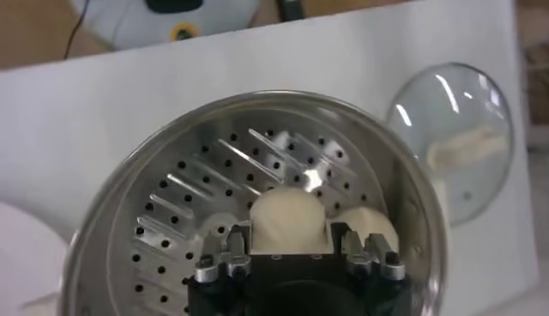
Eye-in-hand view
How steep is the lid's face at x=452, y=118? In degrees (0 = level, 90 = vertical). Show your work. Normal (right, down, forward): (0.25, 0.04, -0.97)
Up: (0.26, 0.04, -0.97)
Result: 1°
